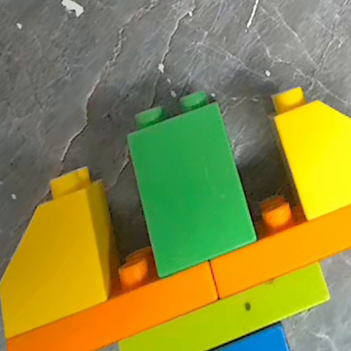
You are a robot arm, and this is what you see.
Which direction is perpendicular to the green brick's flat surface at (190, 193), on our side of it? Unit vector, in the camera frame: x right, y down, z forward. [-0.05, 0.06, -1.00]
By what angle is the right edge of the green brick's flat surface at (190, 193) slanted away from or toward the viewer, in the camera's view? 2 degrees toward.
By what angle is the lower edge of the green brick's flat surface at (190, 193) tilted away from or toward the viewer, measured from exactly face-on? 4 degrees away.
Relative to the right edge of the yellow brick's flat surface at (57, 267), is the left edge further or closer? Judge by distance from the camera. Further.
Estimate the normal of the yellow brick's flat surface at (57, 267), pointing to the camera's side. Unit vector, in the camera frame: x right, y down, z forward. [-0.07, 0.02, -1.00]
